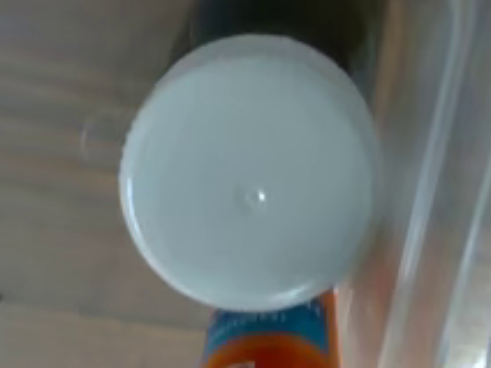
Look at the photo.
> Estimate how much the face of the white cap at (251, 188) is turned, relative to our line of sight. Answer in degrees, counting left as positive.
3
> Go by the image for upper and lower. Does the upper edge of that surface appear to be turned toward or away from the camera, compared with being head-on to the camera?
toward
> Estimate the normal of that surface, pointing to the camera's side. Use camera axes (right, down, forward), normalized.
x=-0.06, y=0.25, z=-0.97
